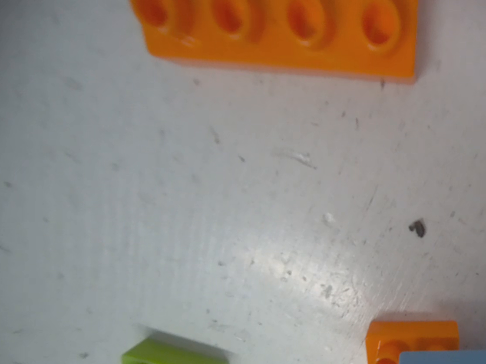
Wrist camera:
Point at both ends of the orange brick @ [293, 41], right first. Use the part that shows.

[416, 46] and [142, 36]

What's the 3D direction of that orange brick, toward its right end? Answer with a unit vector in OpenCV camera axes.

[0.91, -0.04, -0.41]

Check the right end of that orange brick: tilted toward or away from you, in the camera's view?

Toward me.

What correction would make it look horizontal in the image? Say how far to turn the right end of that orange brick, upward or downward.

Turn it 2 degrees upward.

